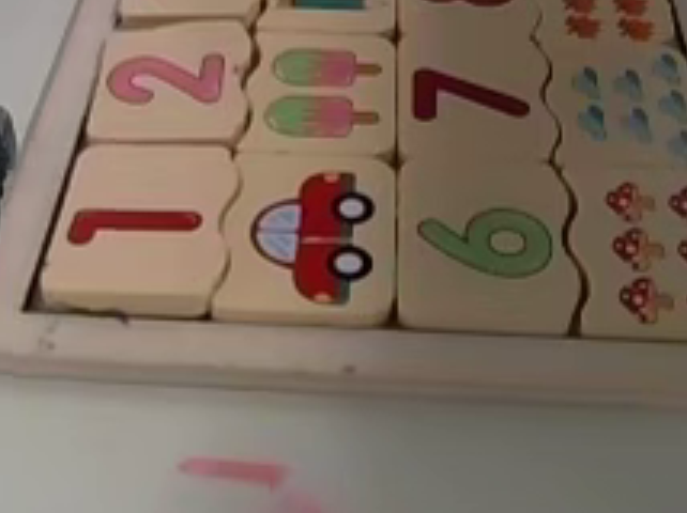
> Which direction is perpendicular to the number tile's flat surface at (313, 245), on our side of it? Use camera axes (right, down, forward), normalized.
x=0.03, y=-0.70, z=-0.72
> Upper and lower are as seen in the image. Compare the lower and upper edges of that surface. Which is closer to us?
lower
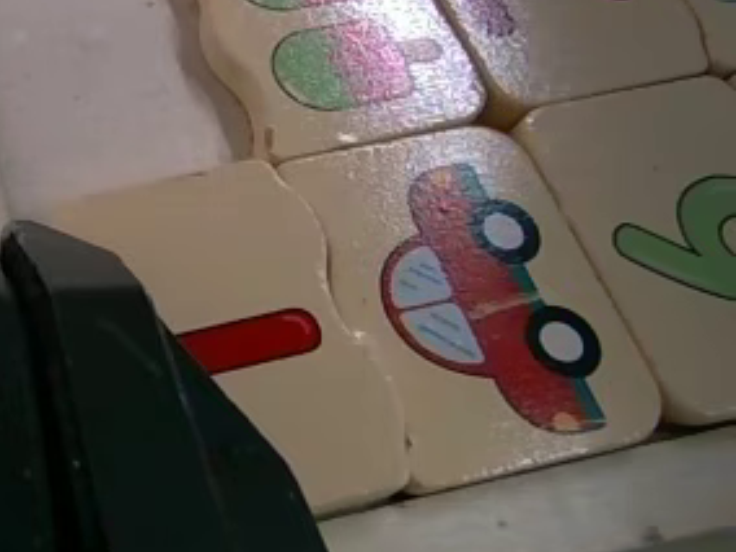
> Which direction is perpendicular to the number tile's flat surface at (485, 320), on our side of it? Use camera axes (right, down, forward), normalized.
x=0.35, y=-0.37, z=-0.86
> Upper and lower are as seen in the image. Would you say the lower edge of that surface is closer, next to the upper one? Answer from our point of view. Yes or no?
yes
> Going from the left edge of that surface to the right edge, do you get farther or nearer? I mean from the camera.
farther
